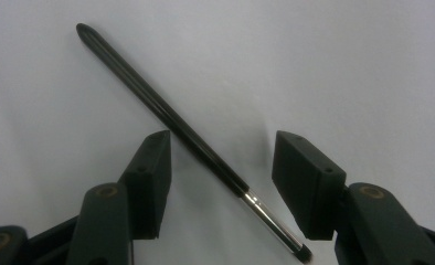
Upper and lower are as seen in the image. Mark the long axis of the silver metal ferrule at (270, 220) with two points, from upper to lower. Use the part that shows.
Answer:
(245, 193) and (298, 250)
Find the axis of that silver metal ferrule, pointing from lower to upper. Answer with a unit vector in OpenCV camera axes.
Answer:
(-0.66, -0.73, -0.16)
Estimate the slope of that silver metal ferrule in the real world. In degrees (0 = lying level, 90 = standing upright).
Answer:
3 deg
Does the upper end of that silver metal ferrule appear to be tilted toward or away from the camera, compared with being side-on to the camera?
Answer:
Toward the camera
